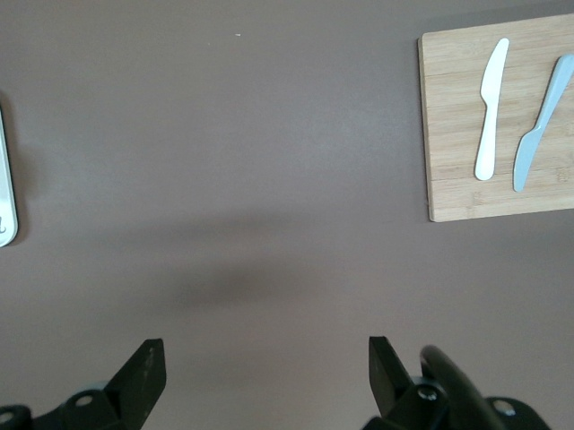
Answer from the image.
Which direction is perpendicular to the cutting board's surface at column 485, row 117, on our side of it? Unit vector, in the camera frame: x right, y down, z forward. (-0.04, 0.12, -0.99)
